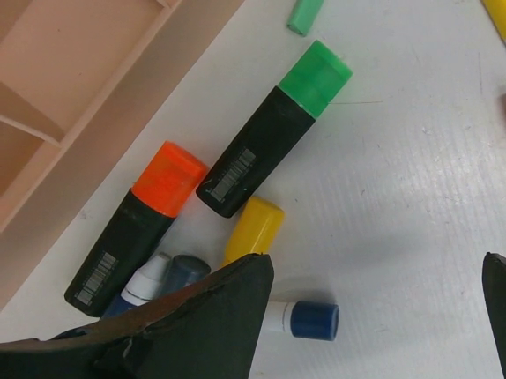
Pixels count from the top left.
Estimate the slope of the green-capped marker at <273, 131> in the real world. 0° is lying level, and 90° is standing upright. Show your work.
Ends: upper <335, 55>; lower <211, 208>
Axis, lower to upper (right, down, forward): [0.60, -0.77, -0.23]
Up: [-0.28, 0.03, -0.96]
Result: 2°
